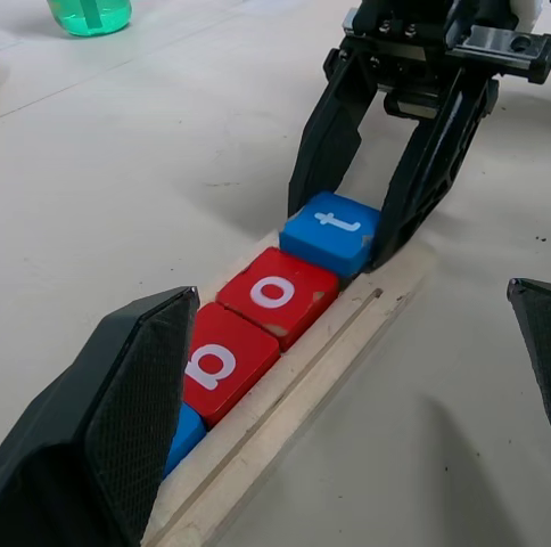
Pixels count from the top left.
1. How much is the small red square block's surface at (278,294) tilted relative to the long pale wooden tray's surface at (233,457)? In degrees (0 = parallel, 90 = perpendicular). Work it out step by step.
Normal (right, down, forward): (-0.06, -0.70, -0.71)
Other normal: (-0.05, -0.70, -0.71)
Result: 1 degree
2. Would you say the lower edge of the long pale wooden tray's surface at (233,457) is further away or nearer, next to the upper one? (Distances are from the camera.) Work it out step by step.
Normal (right, down, forward): (-0.05, -0.70, -0.71)
Result: Nearer
